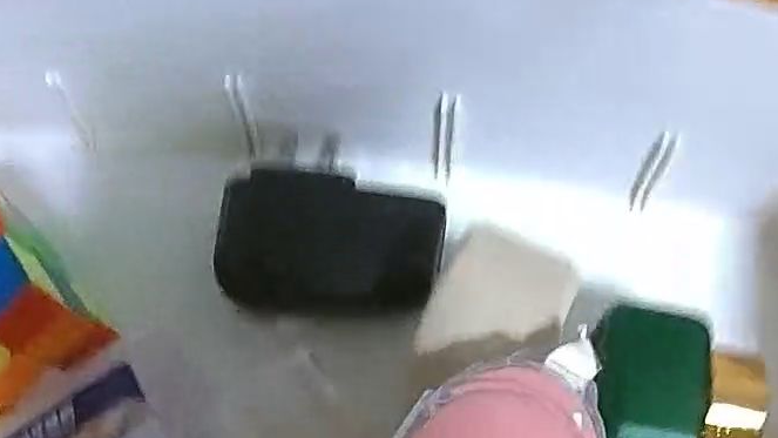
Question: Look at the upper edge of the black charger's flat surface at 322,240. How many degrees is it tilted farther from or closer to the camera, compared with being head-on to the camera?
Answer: farther from the camera by 23°

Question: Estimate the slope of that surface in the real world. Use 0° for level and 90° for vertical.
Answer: 3°

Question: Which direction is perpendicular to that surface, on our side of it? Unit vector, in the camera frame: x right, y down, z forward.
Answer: x=-0.03, y=-0.41, z=-0.91

